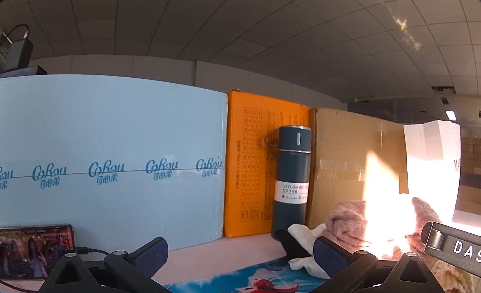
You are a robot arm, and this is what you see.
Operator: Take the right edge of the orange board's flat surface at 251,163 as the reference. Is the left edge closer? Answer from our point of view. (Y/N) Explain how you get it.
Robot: Normal (right, down, forward): [0.43, -0.03, -0.90]
Result: Y
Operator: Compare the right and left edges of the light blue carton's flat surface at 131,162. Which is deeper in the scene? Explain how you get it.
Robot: Normal (right, down, forward): [0.65, -0.02, -0.76]
Result: right
